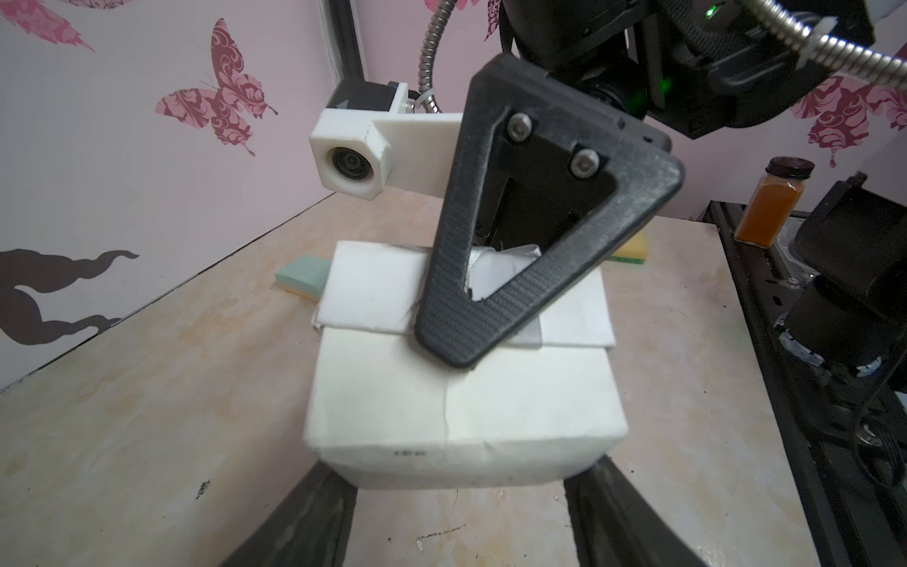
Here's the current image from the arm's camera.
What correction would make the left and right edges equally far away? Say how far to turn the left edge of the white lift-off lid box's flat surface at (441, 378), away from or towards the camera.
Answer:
0°
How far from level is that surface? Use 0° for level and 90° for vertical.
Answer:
24°
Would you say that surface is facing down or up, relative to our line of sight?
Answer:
Up
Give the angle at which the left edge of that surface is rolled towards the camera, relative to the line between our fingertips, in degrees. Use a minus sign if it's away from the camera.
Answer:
3
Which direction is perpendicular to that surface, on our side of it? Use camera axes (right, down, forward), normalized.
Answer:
x=0.03, y=-0.48, z=-0.88
